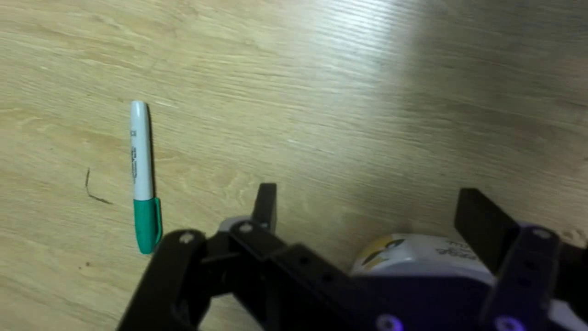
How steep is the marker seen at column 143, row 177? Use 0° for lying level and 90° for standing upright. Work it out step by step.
Ends: upper column 138, row 100; lower column 148, row 253
Axis, lower to upper (right, down, forward): x=-0.01, y=-0.99, z=-0.14
Up: x=-0.13, y=0.15, z=-0.98
Result: 1°.
